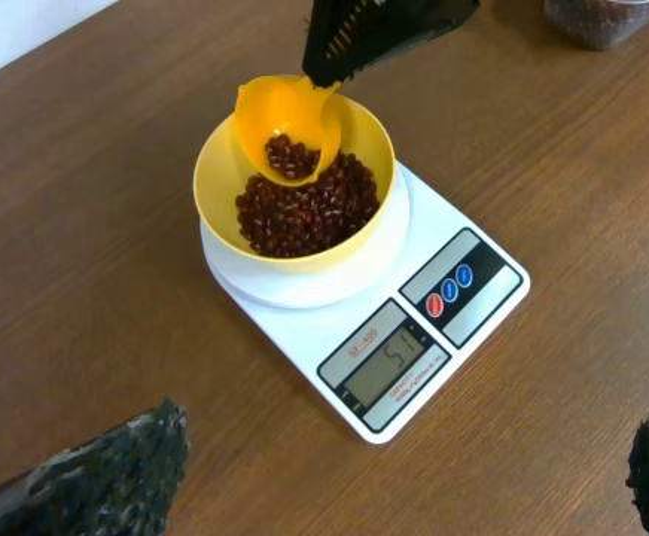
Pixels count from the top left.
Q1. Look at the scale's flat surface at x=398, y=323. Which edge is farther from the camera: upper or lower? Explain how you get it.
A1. Normal (right, down, forward): (-0.11, -0.32, -0.94)
Result: upper

